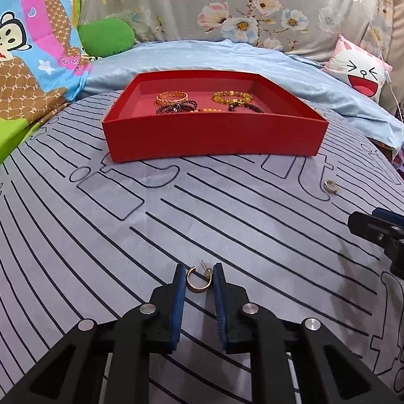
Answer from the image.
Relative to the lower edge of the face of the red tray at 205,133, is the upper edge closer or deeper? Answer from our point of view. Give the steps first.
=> Normal (right, down, forward): [0.12, 0.76, -0.64]
Result: closer
